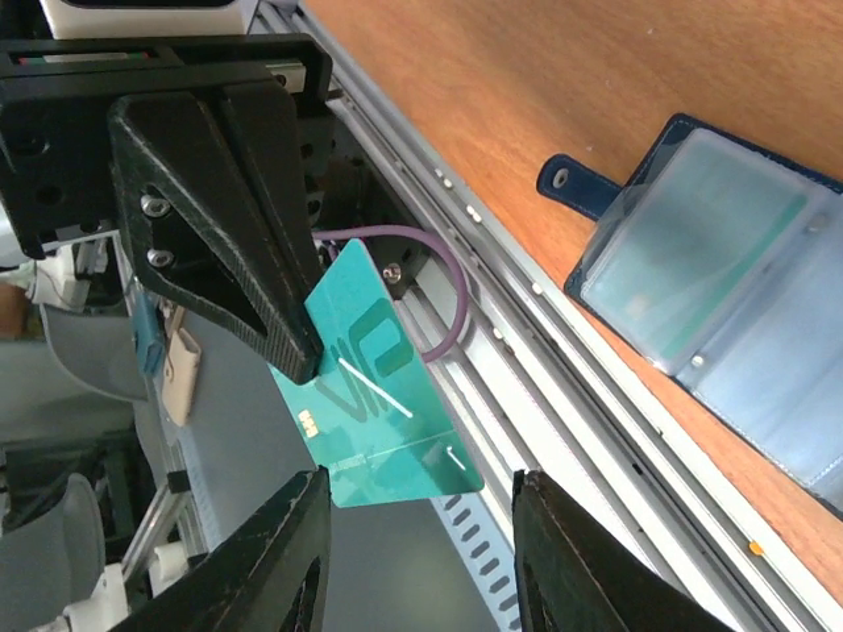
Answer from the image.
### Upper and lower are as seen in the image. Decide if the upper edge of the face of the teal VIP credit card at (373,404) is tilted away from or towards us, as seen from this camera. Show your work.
Normal (right, down, forward): x=-0.77, y=0.29, z=-0.57
Result: Towards.

